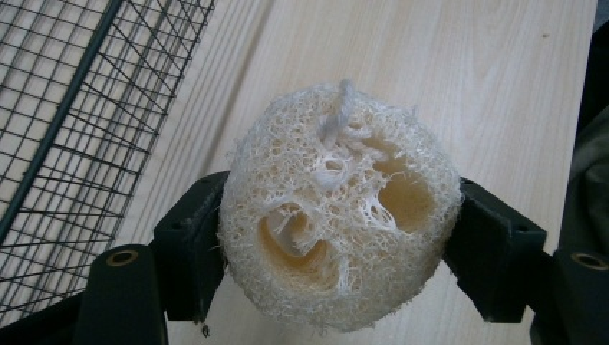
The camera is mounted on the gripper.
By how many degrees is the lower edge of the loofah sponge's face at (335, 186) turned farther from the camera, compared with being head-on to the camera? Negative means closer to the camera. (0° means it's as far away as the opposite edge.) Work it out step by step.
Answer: Normal (right, down, forward): (0.10, -0.01, -0.99)
Result: 2
